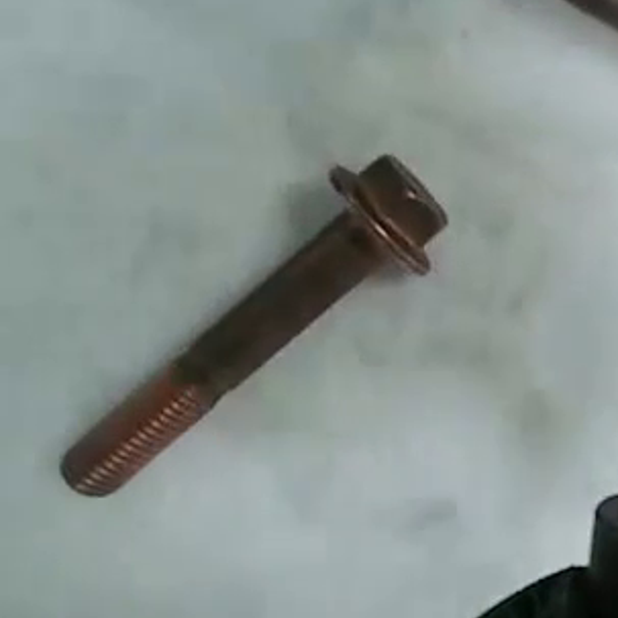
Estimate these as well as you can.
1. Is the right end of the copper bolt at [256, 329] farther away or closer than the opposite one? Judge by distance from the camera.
Closer
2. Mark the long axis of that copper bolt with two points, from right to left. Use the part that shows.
[421, 184] and [73, 489]
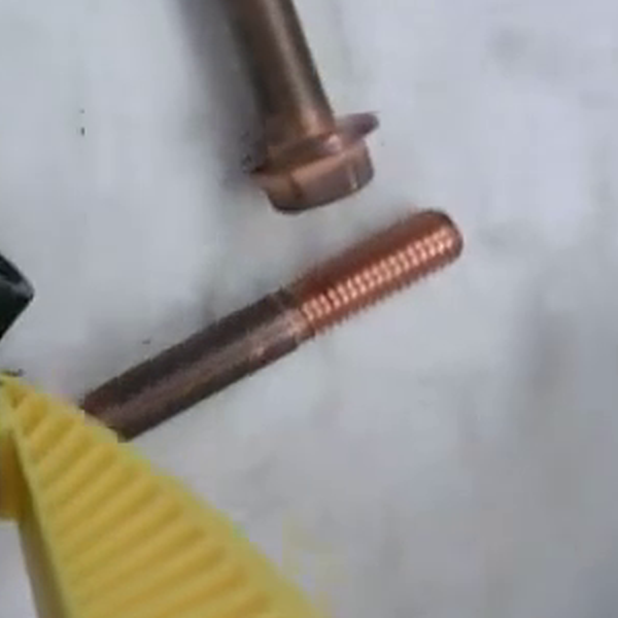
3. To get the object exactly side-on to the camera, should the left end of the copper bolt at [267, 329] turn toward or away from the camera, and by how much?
Turn it away from the camera by 8 degrees
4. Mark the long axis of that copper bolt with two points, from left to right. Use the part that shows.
[91, 426] and [457, 226]
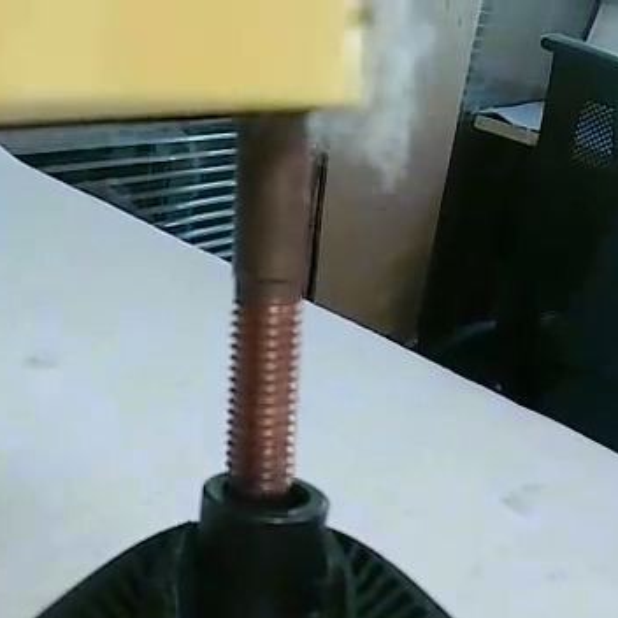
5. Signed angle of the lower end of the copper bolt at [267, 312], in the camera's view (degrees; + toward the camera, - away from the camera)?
-9
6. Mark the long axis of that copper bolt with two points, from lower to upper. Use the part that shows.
[258, 497] and [277, 113]
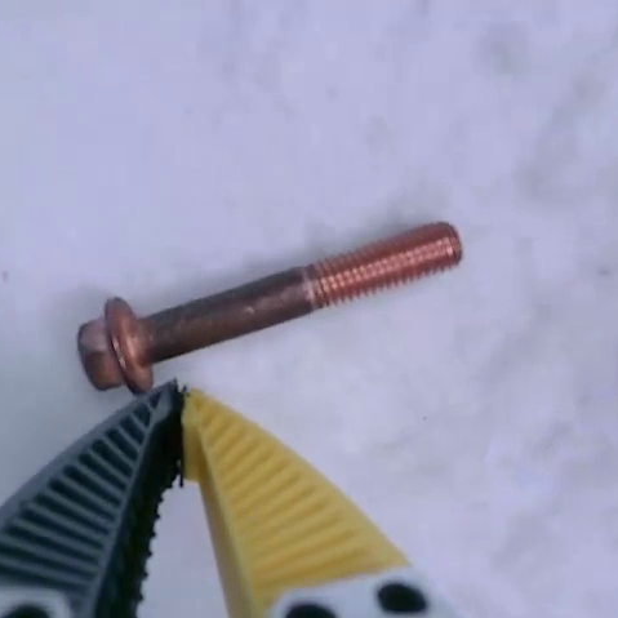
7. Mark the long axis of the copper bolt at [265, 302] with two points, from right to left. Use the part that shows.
[459, 238] and [81, 362]
